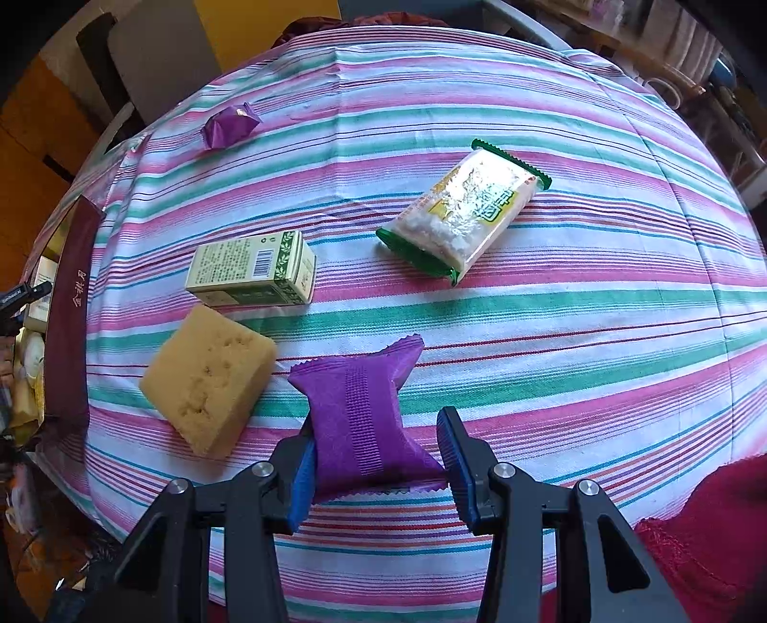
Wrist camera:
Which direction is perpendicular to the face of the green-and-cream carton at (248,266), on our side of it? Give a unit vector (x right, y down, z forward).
[-0.09, -0.33, -0.94]
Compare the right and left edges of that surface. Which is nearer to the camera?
Right
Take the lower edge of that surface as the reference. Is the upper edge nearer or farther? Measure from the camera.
Farther
